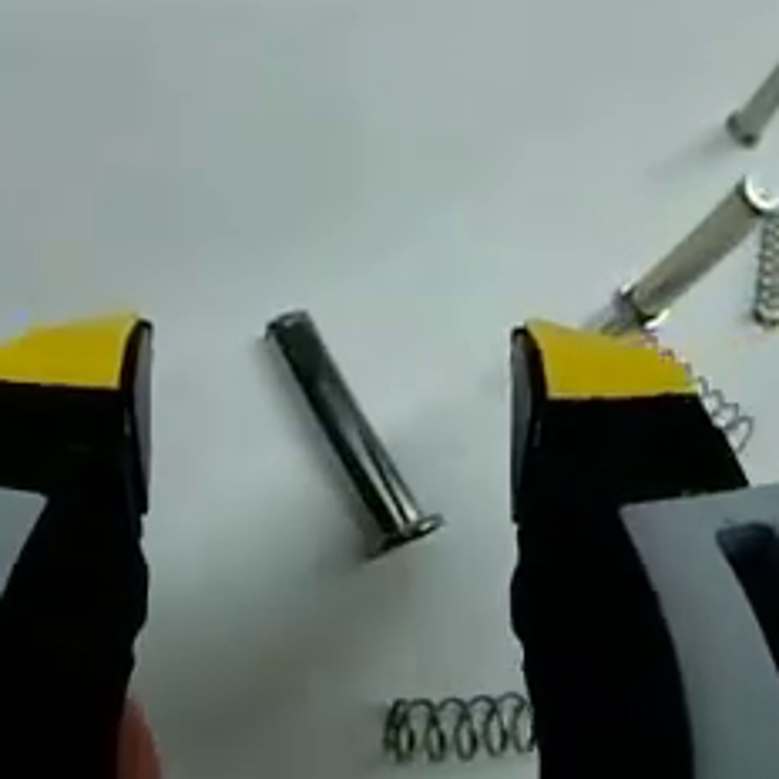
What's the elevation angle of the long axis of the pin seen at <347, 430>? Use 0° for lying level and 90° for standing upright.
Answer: 3 degrees
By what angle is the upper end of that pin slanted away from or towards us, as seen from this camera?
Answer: Away from us by 4 degrees
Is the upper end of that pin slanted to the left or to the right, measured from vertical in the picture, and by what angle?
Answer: To the left by 30 degrees
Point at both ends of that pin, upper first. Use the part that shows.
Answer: <282, 315> and <415, 542>
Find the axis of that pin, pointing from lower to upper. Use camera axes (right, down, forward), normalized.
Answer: [-0.50, -0.86, 0.10]
